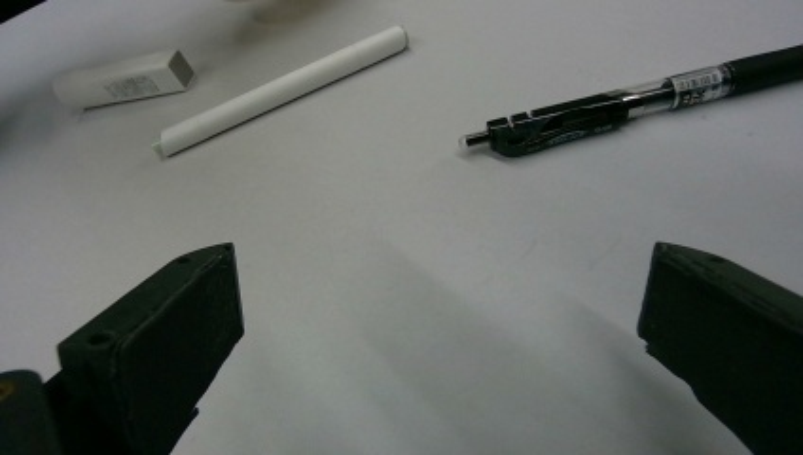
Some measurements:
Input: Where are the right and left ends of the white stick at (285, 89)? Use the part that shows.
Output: (408, 35) and (154, 149)
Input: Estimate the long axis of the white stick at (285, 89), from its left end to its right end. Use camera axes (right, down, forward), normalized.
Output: x=0.91, y=-0.41, z=0.01
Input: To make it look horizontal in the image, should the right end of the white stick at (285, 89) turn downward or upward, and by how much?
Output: turn it down by 24°
